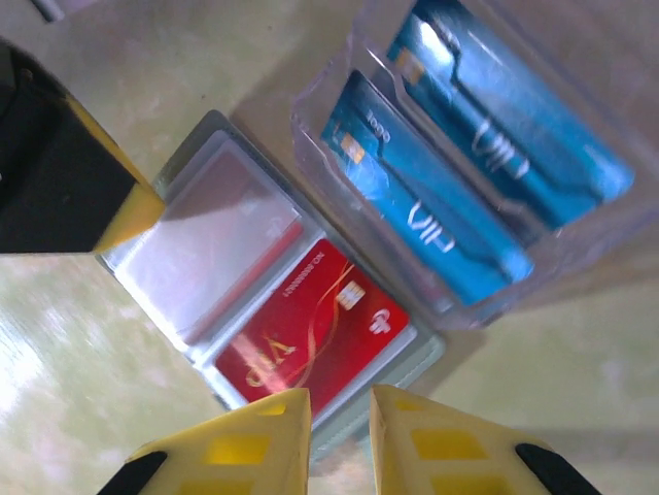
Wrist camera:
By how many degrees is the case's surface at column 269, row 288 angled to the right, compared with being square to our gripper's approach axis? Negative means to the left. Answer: -15
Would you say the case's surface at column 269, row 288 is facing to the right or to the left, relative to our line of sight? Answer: left
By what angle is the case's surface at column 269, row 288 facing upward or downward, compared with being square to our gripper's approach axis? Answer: up by 23°
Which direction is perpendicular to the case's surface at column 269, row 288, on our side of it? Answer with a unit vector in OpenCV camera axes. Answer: (-0.25, 0.03, -0.97)
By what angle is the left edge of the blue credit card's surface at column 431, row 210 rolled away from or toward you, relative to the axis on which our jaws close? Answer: away by 42°
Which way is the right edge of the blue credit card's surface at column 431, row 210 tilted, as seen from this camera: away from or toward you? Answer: toward
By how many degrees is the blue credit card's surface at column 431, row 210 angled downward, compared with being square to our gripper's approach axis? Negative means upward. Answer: 10
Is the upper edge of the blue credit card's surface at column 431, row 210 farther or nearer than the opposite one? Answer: nearer
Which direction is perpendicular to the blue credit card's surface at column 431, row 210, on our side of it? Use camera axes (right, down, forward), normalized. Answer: (-0.68, 0.44, -0.59)
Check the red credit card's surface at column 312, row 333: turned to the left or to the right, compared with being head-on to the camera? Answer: left
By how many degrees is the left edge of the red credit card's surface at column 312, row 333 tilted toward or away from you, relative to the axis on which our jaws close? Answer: away by 14°
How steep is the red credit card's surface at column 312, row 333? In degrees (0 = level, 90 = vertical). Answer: 1°
